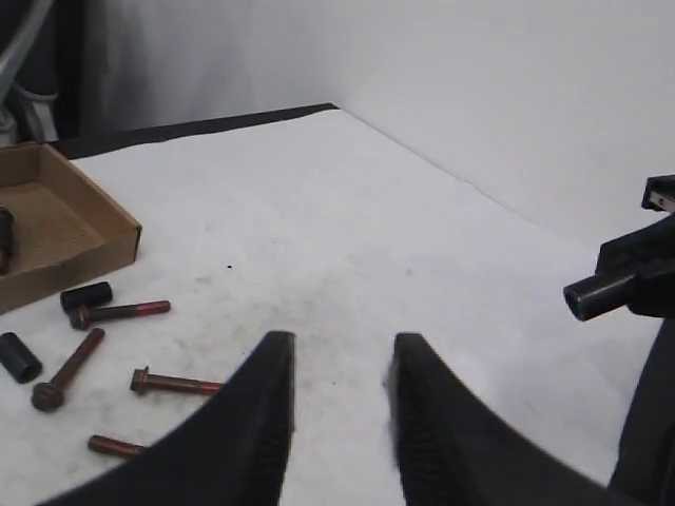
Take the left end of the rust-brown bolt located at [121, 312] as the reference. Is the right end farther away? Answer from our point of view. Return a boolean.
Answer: true
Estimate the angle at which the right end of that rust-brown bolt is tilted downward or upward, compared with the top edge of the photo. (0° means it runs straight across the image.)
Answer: 8° upward
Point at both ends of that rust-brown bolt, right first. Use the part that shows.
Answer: [170, 305] and [69, 319]
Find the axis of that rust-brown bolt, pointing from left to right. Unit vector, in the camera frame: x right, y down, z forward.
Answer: x=0.78, y=-0.07, z=0.63
